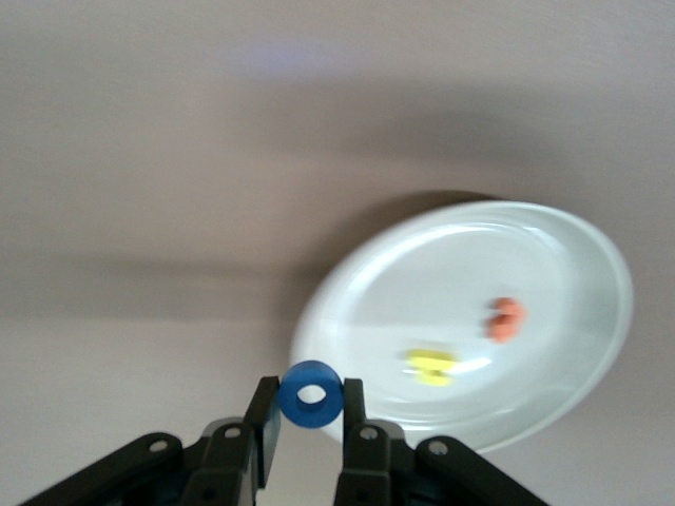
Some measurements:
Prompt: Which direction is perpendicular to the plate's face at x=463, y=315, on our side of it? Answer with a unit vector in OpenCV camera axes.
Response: [0.10, 0.47, -0.88]

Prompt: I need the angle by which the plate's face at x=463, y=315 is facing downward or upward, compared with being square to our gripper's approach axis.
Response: 22° down

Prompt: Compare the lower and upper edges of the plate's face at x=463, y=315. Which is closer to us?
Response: Upper

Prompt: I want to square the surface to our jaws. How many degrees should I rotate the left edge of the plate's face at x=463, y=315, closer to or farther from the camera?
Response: Turn it 5° farther from the camera

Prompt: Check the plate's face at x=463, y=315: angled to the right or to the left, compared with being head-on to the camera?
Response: Right

